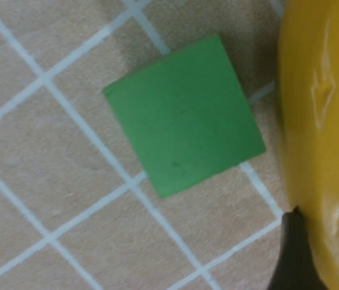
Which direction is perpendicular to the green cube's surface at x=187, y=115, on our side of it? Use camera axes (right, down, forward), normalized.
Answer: (-0.08, 0.21, -0.97)
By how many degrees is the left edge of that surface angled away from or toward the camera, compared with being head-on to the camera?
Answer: 2 degrees away from the camera.
